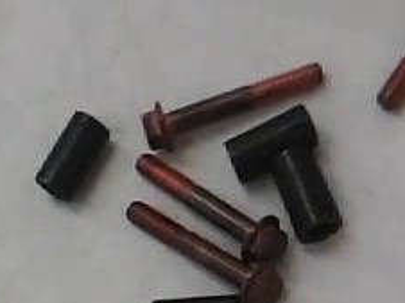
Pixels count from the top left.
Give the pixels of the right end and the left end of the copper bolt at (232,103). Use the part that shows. (322,71) and (145,133)
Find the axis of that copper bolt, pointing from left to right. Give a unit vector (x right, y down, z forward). (0.95, -0.31, -0.02)
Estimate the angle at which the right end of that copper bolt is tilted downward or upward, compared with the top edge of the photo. Up by 19°
